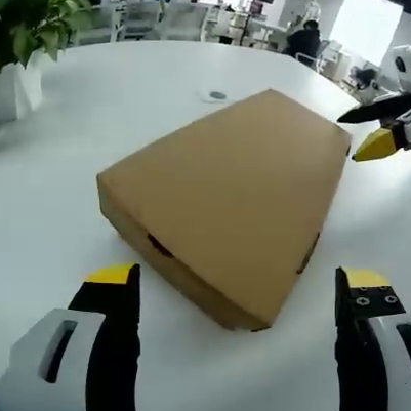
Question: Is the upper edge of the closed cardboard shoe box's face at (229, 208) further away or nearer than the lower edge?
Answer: further away

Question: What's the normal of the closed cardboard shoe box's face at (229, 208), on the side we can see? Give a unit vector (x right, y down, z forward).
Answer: [0.13, -0.57, -0.81]

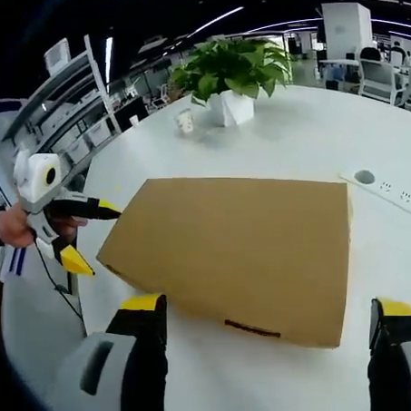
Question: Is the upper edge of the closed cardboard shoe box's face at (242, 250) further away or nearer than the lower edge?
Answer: further away

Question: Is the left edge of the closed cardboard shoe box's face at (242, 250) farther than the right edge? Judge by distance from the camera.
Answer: yes

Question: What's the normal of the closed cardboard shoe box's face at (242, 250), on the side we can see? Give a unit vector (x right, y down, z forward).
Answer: [-0.38, -0.68, -0.63]

